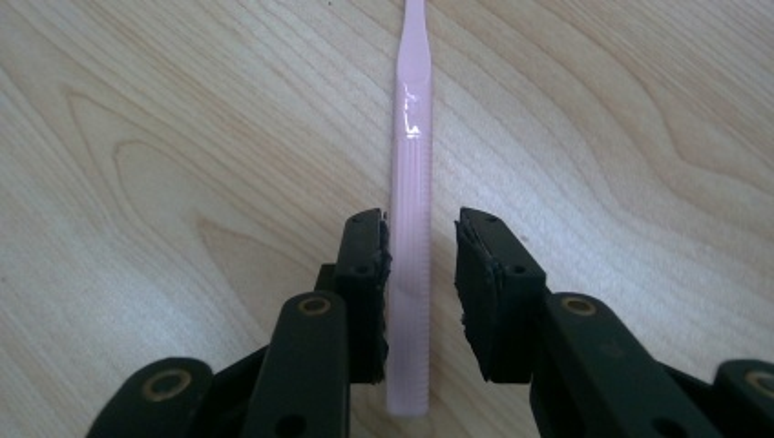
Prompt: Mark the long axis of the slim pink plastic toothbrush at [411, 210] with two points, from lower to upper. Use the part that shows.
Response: [407, 415] and [415, 0]

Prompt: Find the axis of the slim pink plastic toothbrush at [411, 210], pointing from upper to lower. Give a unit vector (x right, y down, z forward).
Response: (-0.03, 0.99, -0.12)

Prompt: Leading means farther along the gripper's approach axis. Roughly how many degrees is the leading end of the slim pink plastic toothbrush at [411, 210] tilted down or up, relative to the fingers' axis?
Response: up by 66 deg

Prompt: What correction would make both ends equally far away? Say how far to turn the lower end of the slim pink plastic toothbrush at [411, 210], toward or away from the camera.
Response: turn it away from the camera by 11 deg

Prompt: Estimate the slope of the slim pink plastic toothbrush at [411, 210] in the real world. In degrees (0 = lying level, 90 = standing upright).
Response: 1 deg

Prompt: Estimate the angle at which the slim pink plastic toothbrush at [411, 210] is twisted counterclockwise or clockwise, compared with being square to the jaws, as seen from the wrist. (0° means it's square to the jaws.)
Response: clockwise by 1 deg

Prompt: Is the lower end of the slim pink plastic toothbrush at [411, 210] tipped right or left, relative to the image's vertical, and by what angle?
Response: left by 1 deg

